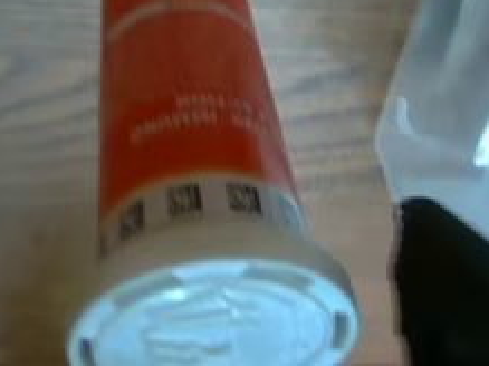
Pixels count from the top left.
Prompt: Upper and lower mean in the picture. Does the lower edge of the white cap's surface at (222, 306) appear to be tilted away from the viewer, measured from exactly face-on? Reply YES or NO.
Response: YES

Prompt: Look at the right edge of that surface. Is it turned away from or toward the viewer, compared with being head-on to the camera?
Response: Away

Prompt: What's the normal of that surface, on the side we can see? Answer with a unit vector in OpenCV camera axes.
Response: [0.16, 0.70, -0.70]

